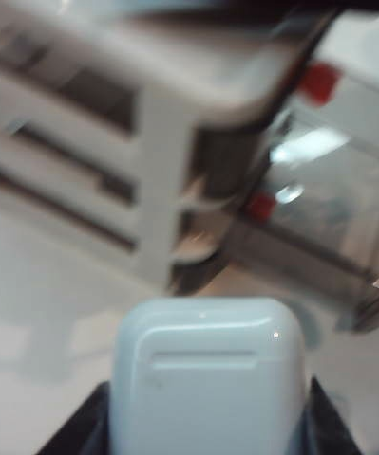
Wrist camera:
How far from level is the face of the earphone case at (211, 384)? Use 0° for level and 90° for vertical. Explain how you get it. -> Normal (right, down, forward): [-0.11, -0.20, -0.97]
Up: [0.06, -0.48, -0.87]
Result: 20 degrees
